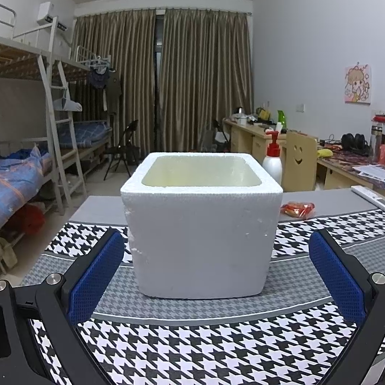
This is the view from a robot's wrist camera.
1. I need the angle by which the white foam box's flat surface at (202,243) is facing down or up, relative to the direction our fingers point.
1° down
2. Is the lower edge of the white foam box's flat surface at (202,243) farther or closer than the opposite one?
Farther
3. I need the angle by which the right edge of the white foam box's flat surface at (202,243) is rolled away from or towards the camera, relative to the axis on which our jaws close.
4° away
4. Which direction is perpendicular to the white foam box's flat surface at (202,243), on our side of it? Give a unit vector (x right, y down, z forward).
(-0.01, 0.39, -0.92)
